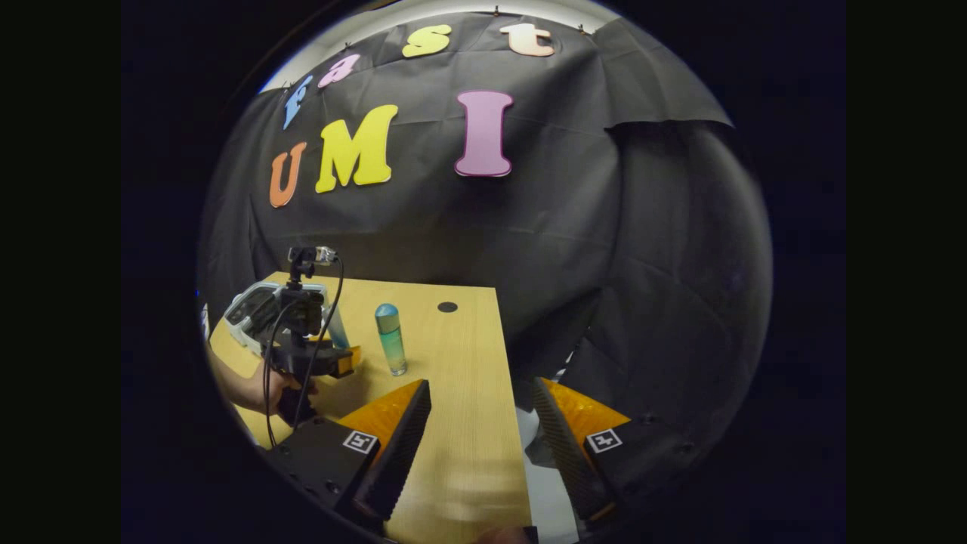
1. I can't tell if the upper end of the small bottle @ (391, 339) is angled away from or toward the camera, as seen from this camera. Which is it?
Toward the camera.
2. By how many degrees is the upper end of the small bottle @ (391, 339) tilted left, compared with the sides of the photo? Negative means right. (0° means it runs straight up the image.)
12
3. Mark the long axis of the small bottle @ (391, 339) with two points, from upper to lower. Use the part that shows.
(384, 303) and (400, 375)
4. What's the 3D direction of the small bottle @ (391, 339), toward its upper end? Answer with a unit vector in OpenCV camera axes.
x=0.08, y=-0.92, z=-0.39
